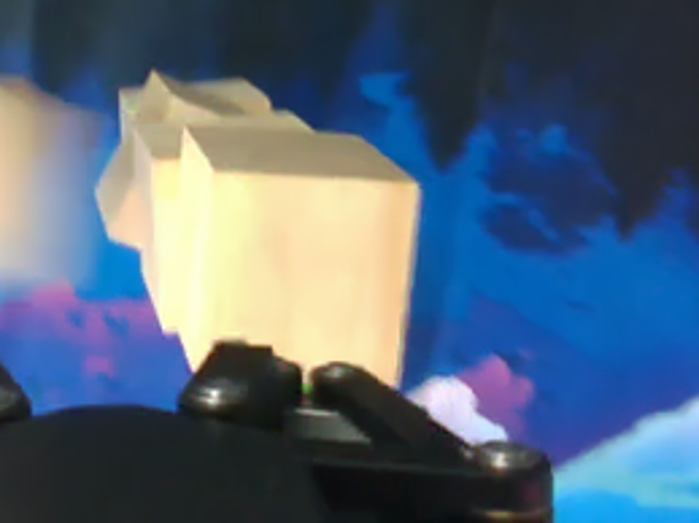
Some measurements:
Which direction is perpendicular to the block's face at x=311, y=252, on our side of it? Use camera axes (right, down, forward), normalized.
x=0.24, y=0.21, z=-0.95

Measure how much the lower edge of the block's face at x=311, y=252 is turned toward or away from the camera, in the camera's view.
12° away

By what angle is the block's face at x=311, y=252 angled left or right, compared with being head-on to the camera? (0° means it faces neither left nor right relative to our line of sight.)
12° right

